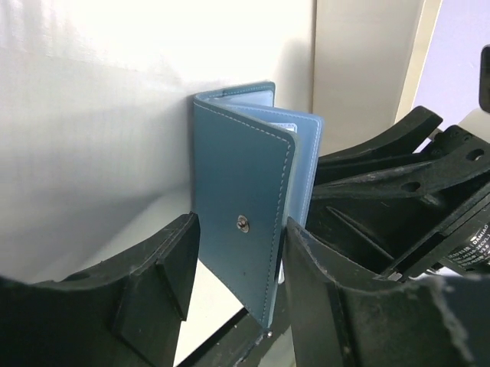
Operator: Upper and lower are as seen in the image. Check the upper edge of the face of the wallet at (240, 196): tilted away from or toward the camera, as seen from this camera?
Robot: Toward the camera.
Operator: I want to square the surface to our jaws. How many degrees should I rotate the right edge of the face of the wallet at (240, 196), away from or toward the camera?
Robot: Turn it 48 deg away from the camera.
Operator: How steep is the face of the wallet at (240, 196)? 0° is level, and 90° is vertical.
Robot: 75 deg.
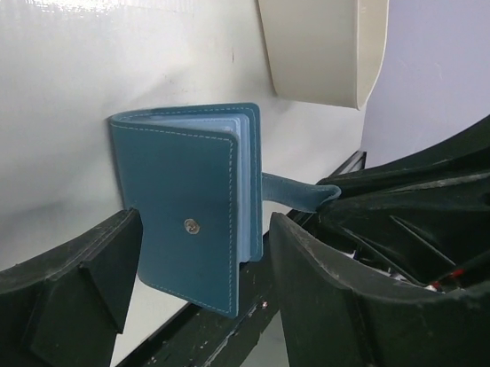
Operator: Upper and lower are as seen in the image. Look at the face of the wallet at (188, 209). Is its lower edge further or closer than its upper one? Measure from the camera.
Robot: Further.
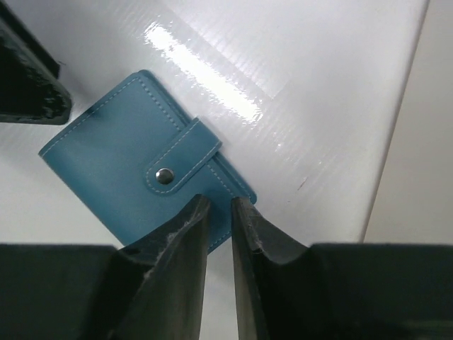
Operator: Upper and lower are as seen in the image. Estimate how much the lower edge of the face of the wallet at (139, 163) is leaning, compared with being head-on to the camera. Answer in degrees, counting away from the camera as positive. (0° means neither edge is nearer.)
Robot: 7
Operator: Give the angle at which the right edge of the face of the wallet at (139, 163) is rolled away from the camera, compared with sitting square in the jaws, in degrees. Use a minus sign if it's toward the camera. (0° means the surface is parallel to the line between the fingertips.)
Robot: 4
